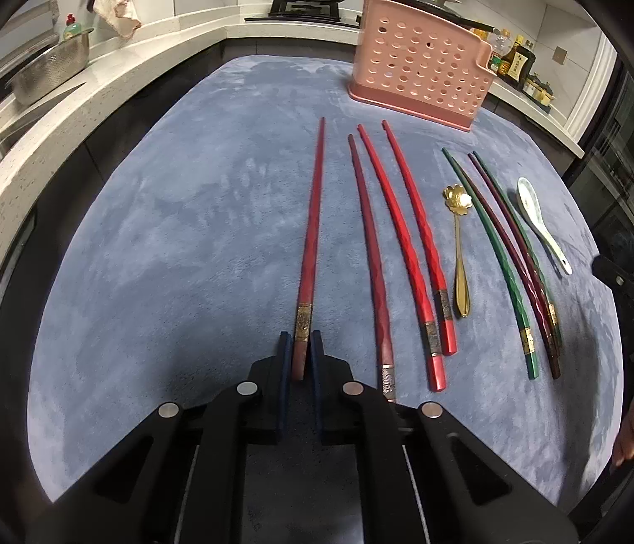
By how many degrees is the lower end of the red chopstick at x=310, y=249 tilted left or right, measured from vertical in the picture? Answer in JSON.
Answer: {"direction": "left", "degrees": 6}
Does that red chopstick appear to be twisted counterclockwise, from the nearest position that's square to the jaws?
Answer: No.
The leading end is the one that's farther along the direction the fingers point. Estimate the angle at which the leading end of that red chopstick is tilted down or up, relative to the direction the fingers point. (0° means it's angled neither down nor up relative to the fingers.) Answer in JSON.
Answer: {"direction": "up", "degrees": 46}
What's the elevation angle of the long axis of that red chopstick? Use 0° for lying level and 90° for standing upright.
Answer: 1°.
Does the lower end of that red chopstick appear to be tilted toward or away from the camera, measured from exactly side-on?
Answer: Toward.
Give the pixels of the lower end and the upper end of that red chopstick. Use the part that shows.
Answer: x=296, y=381 and x=323, y=118
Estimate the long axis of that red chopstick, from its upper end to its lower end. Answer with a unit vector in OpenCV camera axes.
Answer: x=-0.07, y=0.87, z=-0.48
